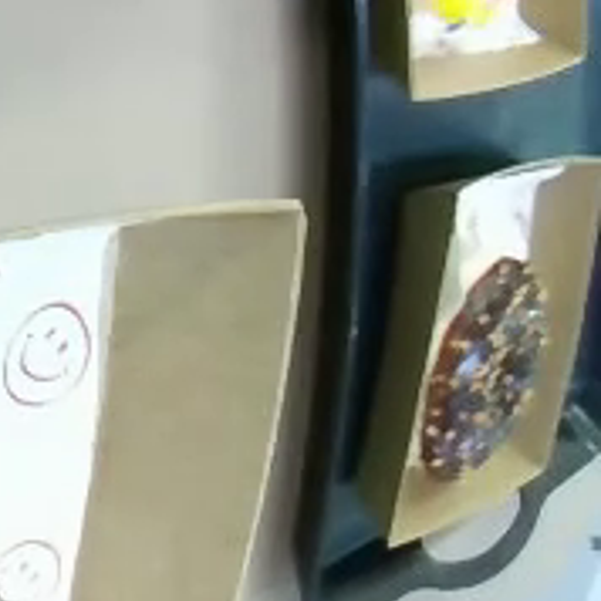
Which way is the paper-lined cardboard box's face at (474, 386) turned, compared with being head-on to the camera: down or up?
down
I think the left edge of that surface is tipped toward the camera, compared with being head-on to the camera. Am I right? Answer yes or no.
yes
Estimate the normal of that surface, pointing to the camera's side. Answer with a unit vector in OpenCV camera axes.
(0.67, 0.34, -0.66)
